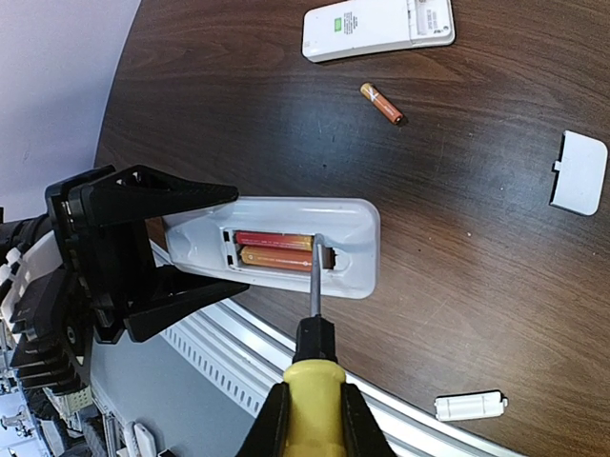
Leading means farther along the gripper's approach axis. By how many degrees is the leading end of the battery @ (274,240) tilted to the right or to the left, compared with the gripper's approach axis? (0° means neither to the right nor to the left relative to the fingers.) 70° to the left
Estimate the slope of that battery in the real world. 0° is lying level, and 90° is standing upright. 10°
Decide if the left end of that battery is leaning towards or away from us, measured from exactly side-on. Away from us
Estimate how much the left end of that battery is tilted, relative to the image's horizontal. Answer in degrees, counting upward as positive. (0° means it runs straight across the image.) 4
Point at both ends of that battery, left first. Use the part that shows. (235,237) and (312,243)
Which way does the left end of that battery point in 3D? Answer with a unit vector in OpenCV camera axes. (-0.93, -0.05, 0.37)
